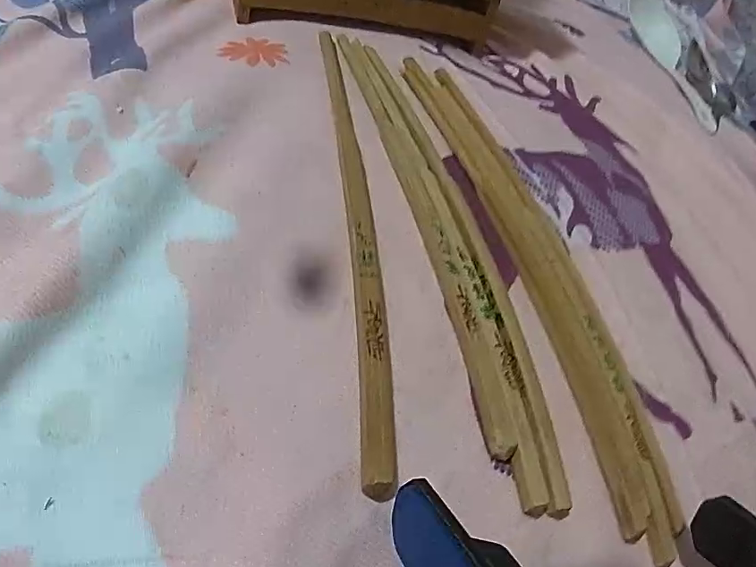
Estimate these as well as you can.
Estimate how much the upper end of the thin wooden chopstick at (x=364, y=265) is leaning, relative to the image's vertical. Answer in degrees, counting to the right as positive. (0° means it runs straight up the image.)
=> -7
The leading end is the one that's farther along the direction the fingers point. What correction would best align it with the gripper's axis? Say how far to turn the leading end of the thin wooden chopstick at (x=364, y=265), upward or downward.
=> Turn it 42 deg downward
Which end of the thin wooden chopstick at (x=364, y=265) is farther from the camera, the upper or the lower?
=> The upper end
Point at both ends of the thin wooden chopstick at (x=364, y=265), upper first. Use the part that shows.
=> (x=324, y=31) and (x=379, y=502)
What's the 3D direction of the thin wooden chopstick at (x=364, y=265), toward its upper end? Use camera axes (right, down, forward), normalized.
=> (-0.09, -0.78, 0.62)
